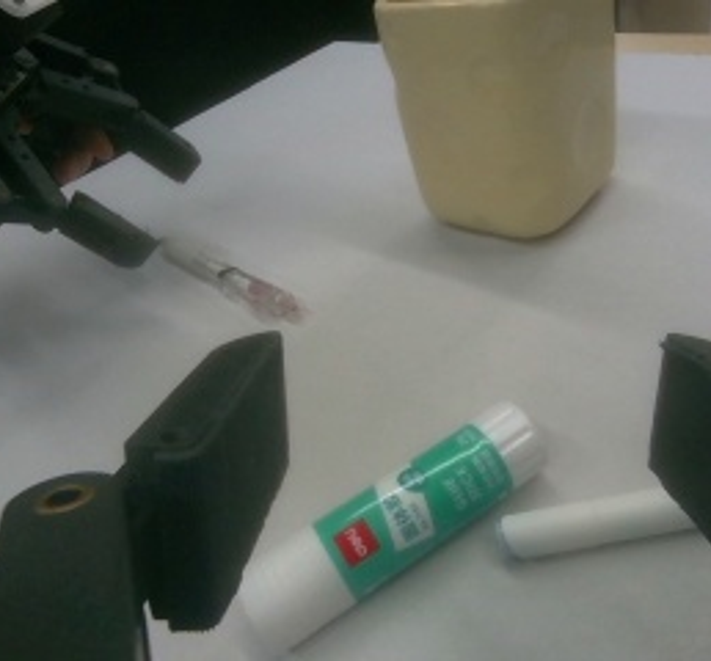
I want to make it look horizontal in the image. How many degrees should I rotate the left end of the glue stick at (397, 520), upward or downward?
Turn it up by 34 deg
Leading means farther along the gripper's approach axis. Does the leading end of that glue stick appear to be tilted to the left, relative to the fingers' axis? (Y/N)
N
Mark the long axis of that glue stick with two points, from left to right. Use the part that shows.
(248, 622) and (533, 427)
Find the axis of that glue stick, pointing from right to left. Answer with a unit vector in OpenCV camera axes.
x=-0.85, y=0.49, z=-0.18
